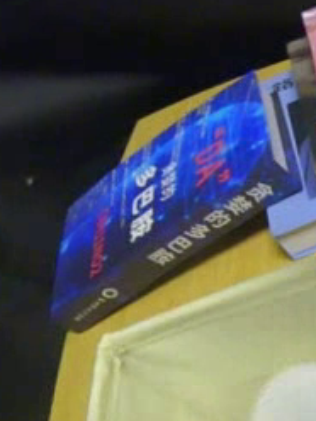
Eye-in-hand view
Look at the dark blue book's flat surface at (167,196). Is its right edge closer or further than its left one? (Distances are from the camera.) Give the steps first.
Normal (right, down, forward): (-0.74, -0.49, -0.46)
Result: Closer
